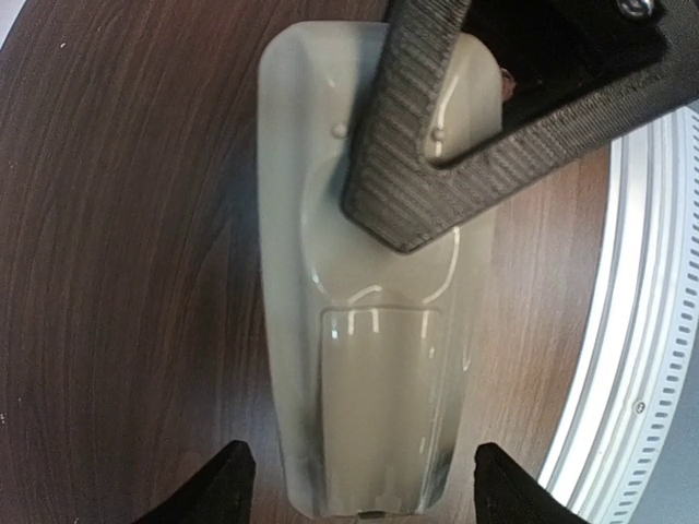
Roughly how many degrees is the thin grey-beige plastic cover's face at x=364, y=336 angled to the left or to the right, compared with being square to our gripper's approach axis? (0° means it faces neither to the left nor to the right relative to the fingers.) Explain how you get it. Normal (right, down, forward): x=-0.01, y=0.23, z=-0.97
Fingers: x=0.03, y=-0.38, z=0.92
Result: 1 degree right.
